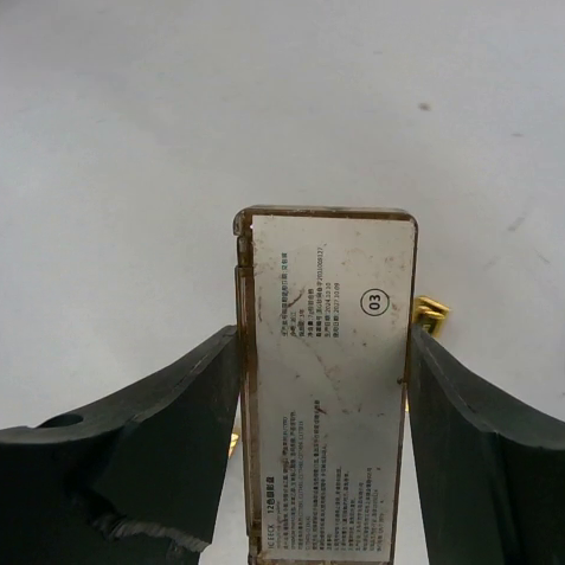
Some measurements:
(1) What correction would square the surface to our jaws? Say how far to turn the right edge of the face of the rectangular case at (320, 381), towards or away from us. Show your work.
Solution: Normal (right, down, forward): (-0.10, 0.23, -0.97)
Line between the fingertips: (0.99, 0.01, -0.13)
Result: turn it 2 degrees towards us
